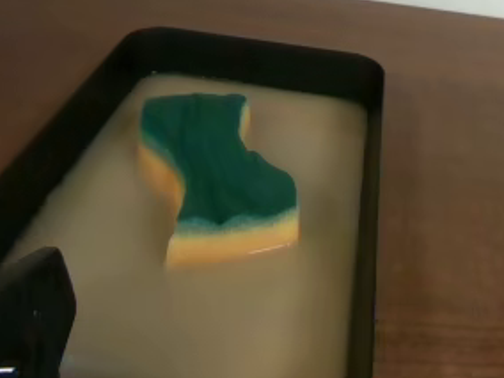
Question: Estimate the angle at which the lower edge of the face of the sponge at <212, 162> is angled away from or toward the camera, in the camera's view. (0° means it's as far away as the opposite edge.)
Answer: toward by 50 degrees

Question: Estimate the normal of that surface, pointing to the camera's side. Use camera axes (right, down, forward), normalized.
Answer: x=0.01, y=-0.73, z=-0.68

